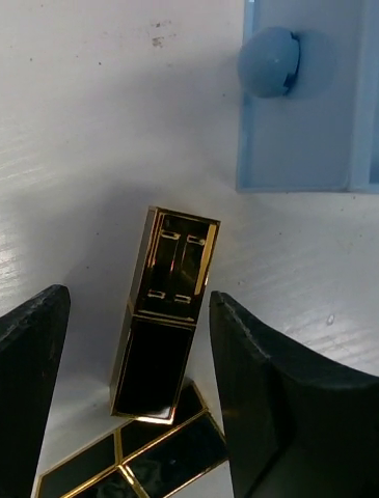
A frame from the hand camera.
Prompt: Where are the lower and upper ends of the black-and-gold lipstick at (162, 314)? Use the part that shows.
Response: (139, 421) and (185, 213)

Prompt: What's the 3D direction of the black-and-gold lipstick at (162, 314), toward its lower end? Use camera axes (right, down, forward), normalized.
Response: (-0.22, 0.97, 0.08)

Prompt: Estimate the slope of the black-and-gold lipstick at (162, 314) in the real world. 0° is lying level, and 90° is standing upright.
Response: 0 degrees

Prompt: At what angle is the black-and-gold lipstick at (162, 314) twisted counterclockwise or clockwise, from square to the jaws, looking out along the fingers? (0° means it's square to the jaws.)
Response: 16 degrees clockwise

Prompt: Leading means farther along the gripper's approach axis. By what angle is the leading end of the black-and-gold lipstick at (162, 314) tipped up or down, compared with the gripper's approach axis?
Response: 45 degrees up

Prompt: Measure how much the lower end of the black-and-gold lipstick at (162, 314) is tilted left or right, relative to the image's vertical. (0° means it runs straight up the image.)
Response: 12 degrees left

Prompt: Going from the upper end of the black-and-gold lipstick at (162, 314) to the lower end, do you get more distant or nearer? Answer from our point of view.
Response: more distant

